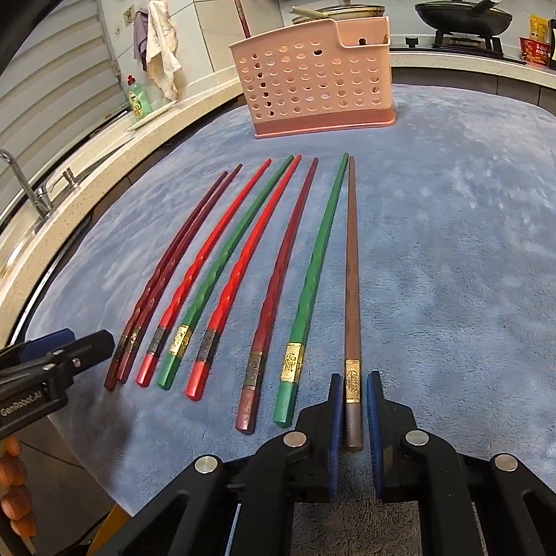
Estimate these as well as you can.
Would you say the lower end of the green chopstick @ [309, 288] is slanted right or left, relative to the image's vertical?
left
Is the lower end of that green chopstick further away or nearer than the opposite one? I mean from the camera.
nearer
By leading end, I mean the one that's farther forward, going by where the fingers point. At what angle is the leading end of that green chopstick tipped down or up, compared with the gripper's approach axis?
up by 41 degrees
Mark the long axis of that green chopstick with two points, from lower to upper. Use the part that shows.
[281, 427] and [346, 153]
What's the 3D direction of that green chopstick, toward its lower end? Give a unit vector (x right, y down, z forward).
(-0.25, 0.76, -0.60)
